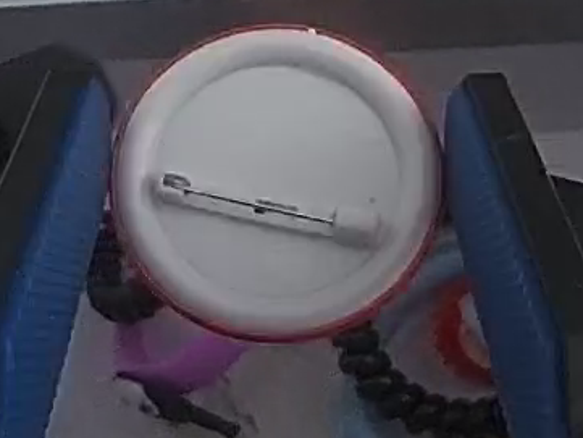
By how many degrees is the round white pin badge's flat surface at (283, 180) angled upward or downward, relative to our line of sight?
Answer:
9 degrees up.
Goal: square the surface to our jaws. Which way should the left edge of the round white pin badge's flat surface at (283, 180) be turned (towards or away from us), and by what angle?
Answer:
0 degrees.
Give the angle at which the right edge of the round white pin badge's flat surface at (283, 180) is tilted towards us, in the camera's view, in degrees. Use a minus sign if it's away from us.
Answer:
0
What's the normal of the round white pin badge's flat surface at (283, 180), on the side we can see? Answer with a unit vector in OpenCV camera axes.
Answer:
[0.01, -0.11, -0.99]
